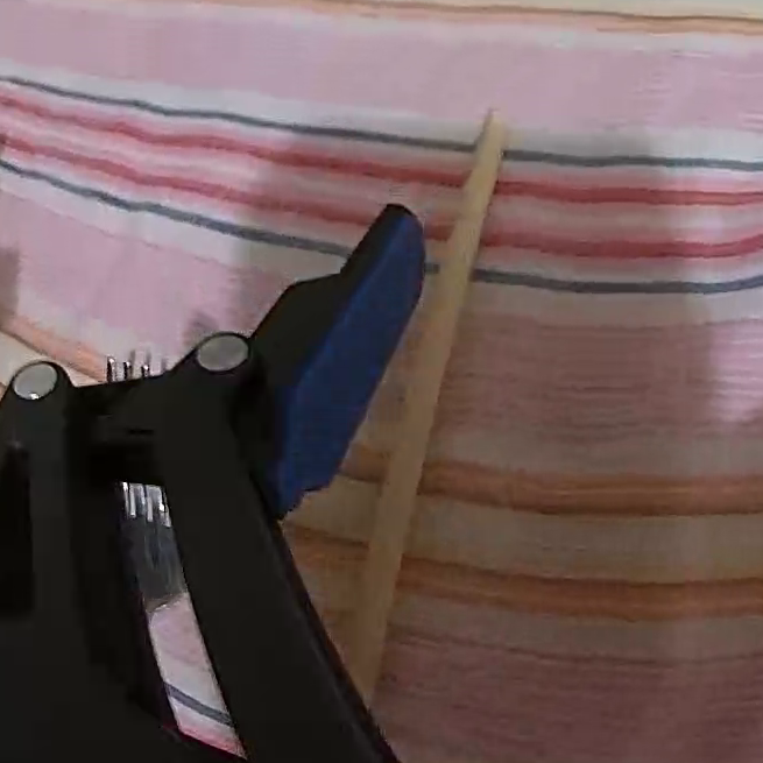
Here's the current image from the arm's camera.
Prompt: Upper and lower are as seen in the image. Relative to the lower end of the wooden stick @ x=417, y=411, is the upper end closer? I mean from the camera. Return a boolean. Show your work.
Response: Ends: upper x=501, y=119; lower x=353, y=696
Axis, lower to upper (right, down, forward): (0.30, -0.93, 0.20)
Result: false

